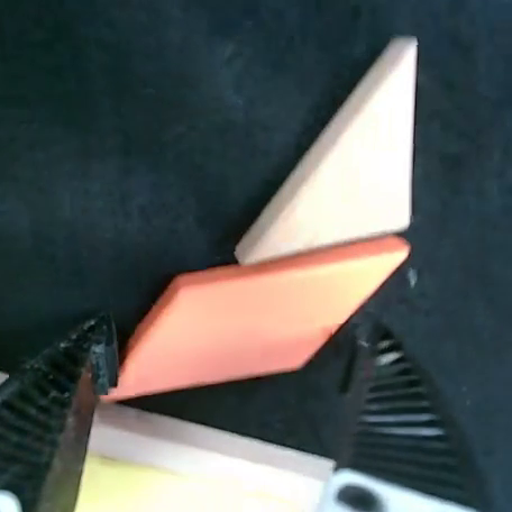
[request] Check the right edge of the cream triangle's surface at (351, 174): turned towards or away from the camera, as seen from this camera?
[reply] Away from the camera.
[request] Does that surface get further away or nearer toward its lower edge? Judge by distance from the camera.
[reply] Further away.
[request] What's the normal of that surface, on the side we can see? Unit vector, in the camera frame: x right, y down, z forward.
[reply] x=0.24, y=0.43, z=-0.87
